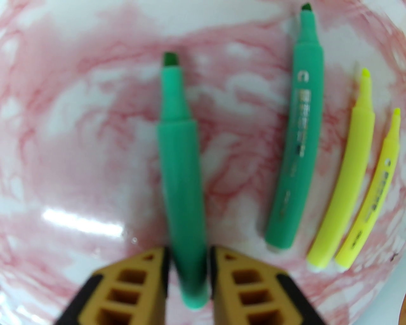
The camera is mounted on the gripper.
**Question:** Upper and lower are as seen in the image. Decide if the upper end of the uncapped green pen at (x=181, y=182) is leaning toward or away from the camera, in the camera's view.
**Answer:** toward

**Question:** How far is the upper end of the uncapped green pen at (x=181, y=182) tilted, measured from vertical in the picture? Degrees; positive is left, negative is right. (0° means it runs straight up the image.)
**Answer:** 6

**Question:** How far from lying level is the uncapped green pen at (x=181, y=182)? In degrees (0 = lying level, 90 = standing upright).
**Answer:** 4 degrees

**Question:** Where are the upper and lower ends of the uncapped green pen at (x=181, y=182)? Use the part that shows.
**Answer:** (x=169, y=51) and (x=197, y=309)

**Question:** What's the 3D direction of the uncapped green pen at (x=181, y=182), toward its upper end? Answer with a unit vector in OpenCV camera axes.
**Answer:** (-0.08, -0.98, -0.18)

